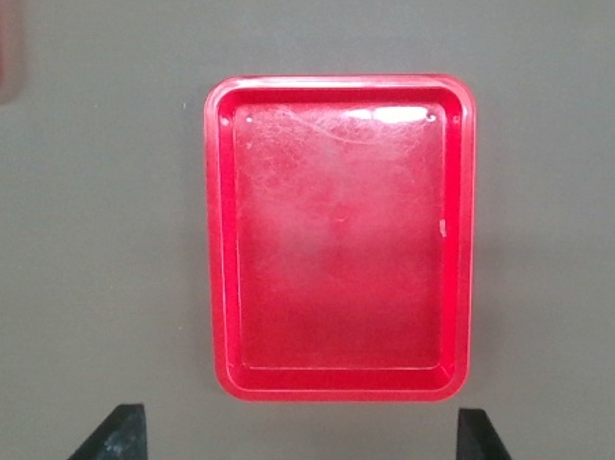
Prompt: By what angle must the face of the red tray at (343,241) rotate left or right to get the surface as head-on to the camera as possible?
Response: Turn it 1 degree right

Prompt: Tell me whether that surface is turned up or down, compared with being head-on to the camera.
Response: Down

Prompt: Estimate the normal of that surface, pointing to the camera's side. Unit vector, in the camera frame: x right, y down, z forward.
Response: [-0.08, 0.15, -0.99]

